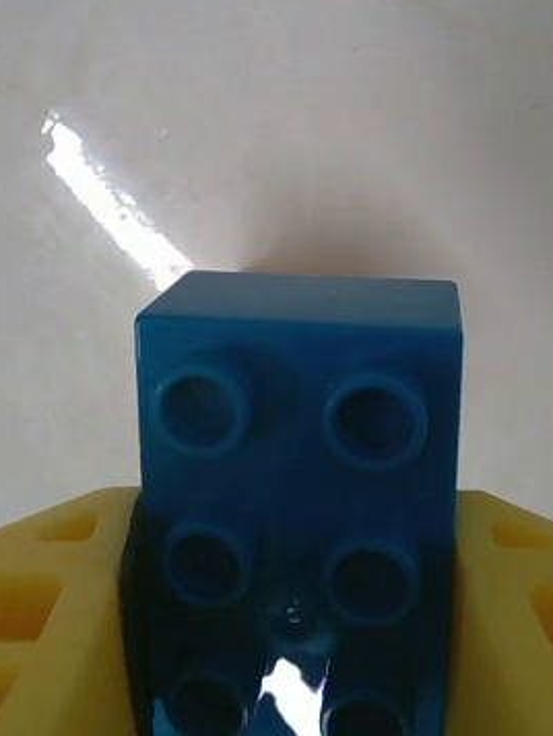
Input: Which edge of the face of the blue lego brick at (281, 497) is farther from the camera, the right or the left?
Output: Left
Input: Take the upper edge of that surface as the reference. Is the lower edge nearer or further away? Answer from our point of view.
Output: Further away
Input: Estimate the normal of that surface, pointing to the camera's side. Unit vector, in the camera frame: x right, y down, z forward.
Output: x=-0.13, y=0.29, z=-0.95
